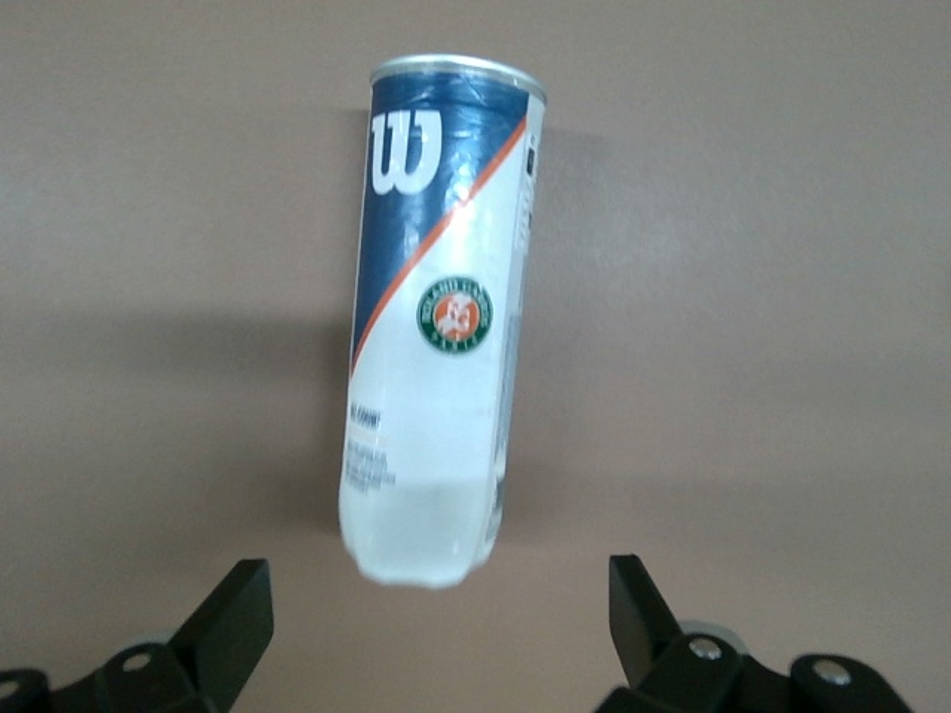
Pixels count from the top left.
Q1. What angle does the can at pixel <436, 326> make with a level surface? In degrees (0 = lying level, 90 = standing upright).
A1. 3°

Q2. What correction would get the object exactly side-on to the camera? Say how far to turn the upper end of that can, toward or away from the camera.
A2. Turn it away from the camera by 10°

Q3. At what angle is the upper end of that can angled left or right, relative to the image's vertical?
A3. Right by 6°

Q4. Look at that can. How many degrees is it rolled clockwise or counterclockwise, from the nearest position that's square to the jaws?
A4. Clockwise by 8°

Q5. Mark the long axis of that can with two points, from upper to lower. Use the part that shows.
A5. <467, 56> and <407, 584>

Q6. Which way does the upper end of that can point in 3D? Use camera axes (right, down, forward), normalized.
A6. [0.12, -0.98, -0.18]

